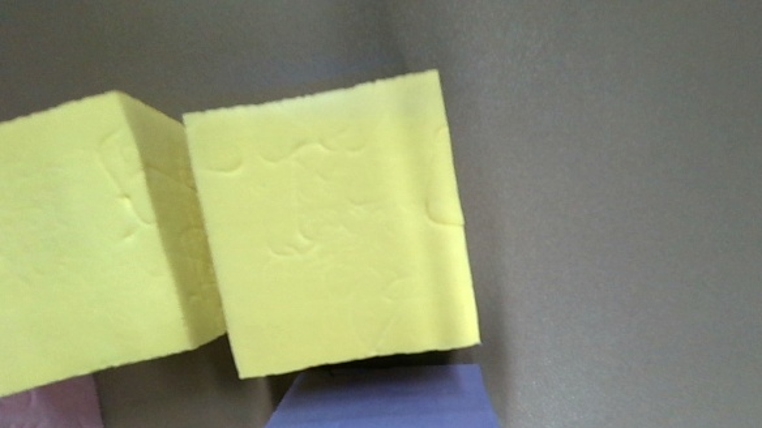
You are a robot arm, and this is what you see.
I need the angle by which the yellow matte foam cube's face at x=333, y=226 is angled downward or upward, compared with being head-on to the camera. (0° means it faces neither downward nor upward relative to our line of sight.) Up by 3°
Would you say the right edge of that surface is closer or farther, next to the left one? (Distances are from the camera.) Closer
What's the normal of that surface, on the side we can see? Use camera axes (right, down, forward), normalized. (-0.09, -0.08, -0.99)
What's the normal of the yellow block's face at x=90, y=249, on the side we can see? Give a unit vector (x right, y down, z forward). (-0.05, -0.07, -1.00)
